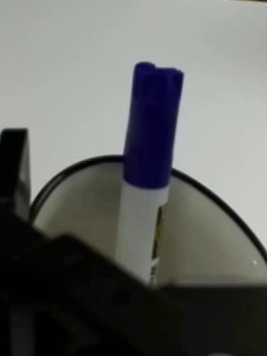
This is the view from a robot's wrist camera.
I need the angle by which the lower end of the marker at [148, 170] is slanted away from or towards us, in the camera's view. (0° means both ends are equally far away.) 20° away.
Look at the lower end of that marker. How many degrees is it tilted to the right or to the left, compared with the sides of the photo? 7° left.
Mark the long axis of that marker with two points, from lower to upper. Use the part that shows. [134, 282] and [161, 64]
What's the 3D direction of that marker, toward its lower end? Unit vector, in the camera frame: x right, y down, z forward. x=-0.12, y=0.93, z=0.35
